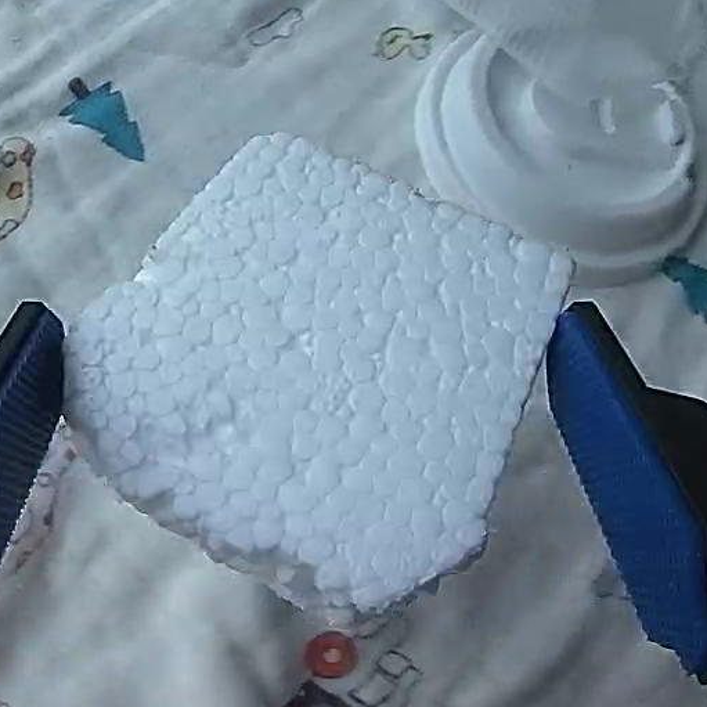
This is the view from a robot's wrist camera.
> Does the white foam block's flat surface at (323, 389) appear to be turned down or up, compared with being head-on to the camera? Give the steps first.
Normal (right, down, forward): [0.07, -0.38, -0.92]
Result: Up
